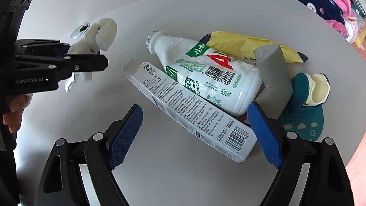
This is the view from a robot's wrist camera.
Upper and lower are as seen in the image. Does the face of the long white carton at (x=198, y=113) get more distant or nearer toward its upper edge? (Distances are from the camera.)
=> more distant
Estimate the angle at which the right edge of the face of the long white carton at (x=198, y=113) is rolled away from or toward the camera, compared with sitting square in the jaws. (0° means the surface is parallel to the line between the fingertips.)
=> 5 deg toward the camera
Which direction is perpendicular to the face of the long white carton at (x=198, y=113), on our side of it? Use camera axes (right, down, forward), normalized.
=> x=-0.15, y=-0.42, z=-0.89
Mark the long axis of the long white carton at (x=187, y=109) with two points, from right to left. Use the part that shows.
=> (x=251, y=151) and (x=127, y=61)
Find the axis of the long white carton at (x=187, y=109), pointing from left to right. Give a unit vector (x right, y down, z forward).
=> x=0.74, y=0.55, z=-0.38
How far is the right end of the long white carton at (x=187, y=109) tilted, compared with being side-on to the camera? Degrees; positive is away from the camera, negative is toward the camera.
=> -26
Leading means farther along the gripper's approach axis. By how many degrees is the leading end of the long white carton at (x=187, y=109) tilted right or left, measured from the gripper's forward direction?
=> 55 deg left
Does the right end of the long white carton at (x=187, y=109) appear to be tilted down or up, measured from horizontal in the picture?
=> down
